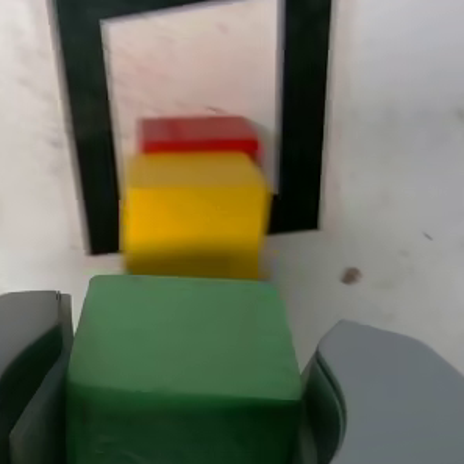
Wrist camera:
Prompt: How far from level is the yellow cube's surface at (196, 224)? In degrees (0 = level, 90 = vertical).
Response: 1°.

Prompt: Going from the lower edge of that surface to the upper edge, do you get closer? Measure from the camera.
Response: Yes.

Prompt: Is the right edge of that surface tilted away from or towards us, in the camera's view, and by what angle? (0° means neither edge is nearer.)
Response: Away by 7°.

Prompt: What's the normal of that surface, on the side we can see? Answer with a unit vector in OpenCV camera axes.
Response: (0.16, 0.33, -0.93)

